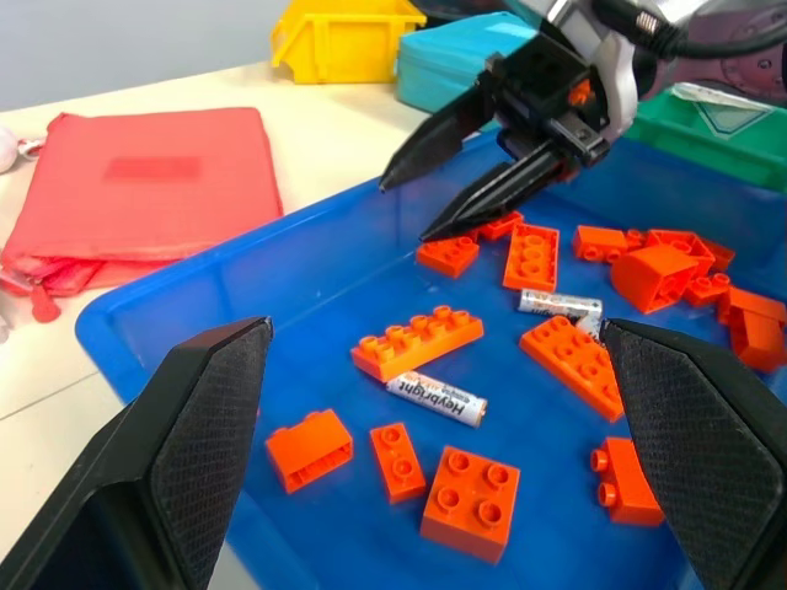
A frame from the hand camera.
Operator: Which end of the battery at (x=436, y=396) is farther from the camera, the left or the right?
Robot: Left.
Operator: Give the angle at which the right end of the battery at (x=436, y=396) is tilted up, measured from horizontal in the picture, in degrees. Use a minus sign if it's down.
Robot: -22
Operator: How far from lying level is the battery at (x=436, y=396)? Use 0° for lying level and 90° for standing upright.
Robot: 2°.
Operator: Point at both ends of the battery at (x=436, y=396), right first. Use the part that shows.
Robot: (x=484, y=415) and (x=389, y=377)
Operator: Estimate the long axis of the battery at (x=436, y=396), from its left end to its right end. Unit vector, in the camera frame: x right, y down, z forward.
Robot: [0.88, 0.30, -0.37]
